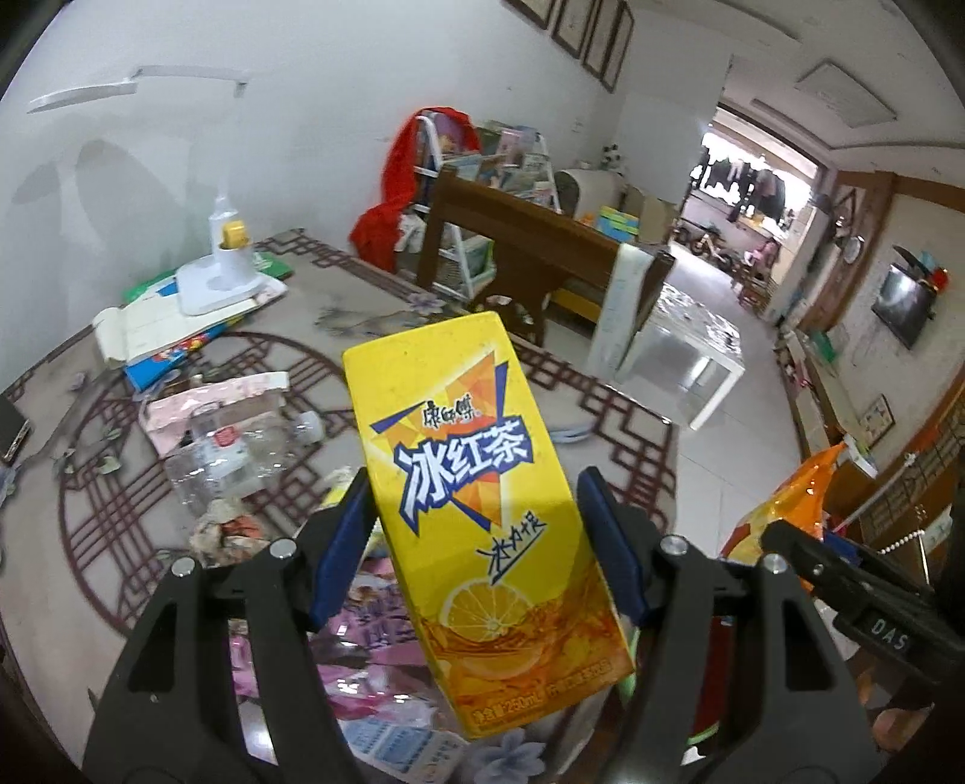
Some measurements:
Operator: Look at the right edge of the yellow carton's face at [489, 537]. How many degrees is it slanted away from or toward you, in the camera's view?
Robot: 6 deg away
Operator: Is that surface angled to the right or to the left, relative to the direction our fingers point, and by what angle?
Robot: 5 deg right
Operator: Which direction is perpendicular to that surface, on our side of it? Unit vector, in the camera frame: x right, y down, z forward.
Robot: [0.09, -0.36, -0.93]
